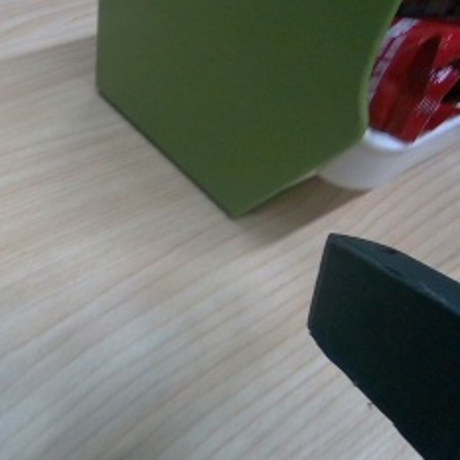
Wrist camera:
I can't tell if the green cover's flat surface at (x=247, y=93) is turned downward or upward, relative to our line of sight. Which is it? down
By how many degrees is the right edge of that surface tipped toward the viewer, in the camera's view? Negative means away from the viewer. 44
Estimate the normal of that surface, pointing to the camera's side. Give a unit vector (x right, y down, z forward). x=-0.71, y=0.38, z=-0.59
